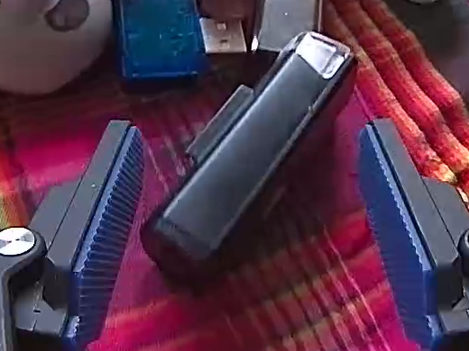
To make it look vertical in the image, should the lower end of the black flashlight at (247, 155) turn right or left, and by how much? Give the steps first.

Ends: lower (161, 272); upper (329, 34)
Result: Turn it right by 35°.

